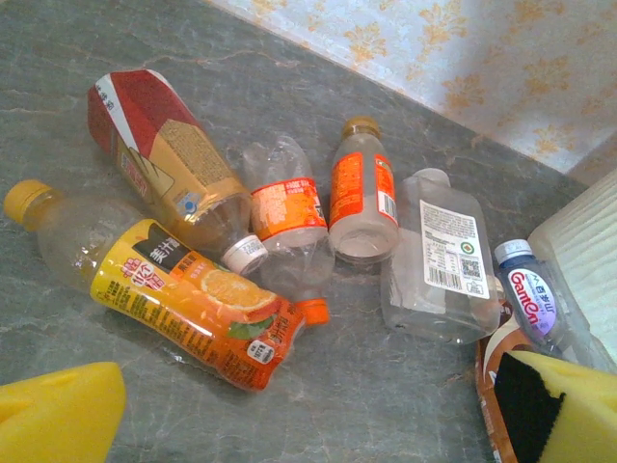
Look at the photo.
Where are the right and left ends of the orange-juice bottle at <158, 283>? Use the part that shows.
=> <282, 362> and <11, 189>
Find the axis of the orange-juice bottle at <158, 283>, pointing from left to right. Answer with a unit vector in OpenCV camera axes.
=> x=0.85, y=0.53, z=-0.03
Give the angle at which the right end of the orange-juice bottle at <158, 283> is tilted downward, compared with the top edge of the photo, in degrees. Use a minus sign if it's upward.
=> 33
